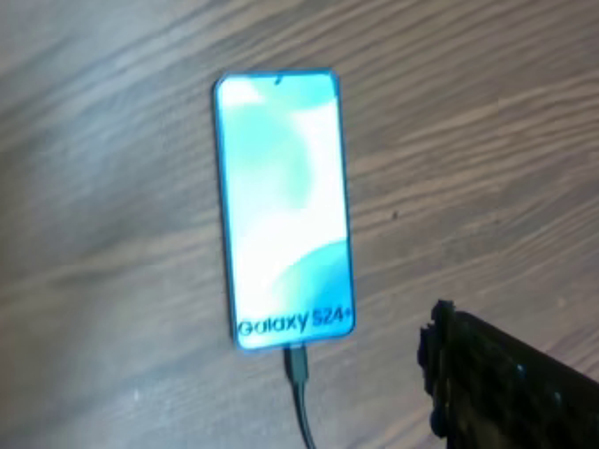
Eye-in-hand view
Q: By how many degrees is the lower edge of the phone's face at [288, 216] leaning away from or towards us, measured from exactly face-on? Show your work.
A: Normal (right, down, forward): [0.39, 0.14, -0.91]
Result: away by 8°
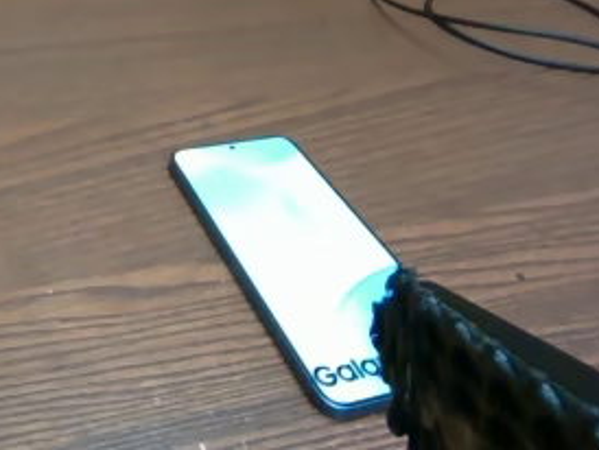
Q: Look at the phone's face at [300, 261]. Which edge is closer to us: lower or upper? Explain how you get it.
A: Normal (right, down, forward): [0.23, -0.73, -0.65]
Result: lower
